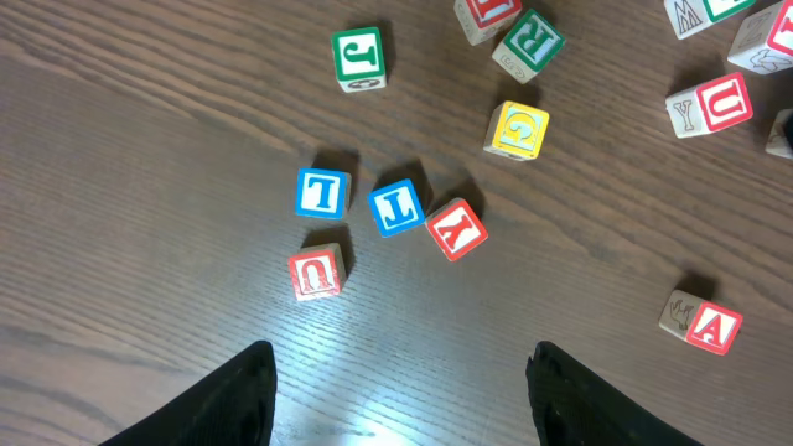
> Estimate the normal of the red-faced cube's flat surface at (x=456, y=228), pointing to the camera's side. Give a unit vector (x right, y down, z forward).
[0.00, 0.10, -0.99]
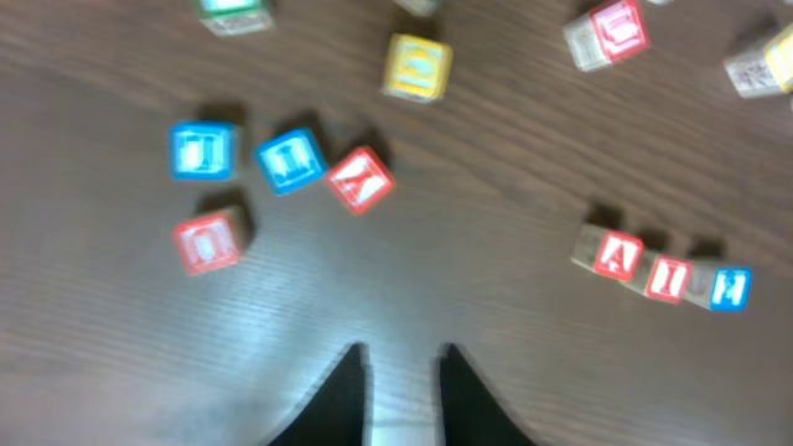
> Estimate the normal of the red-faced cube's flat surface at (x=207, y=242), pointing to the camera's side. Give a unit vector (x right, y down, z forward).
[0.11, 0.19, -0.98]
